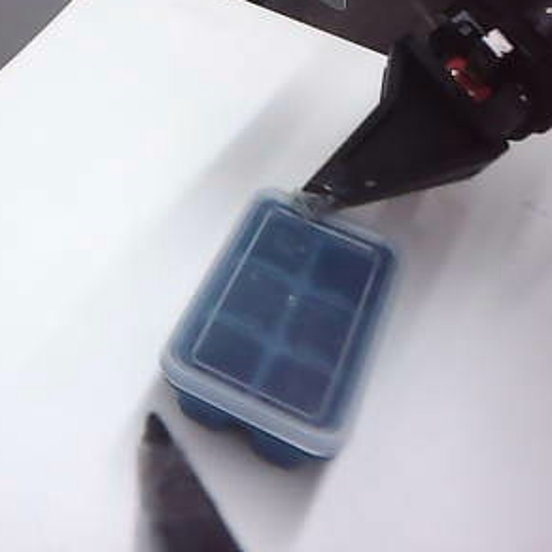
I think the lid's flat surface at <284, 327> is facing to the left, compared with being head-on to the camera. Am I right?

No

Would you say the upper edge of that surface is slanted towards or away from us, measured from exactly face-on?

Away

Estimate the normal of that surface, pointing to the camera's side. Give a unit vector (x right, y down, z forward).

[0.23, -0.64, -0.73]

